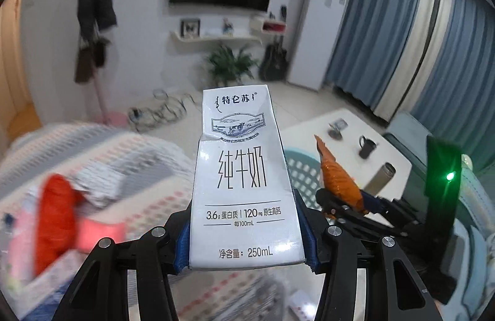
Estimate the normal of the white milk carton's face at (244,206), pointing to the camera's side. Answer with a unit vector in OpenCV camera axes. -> (-0.02, -0.57, -0.82)
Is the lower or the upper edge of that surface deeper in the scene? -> Upper
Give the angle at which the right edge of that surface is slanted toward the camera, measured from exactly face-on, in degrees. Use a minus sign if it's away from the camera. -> 2
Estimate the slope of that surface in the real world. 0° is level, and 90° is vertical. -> 14 degrees
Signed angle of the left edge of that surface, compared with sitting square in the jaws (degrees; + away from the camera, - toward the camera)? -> 2
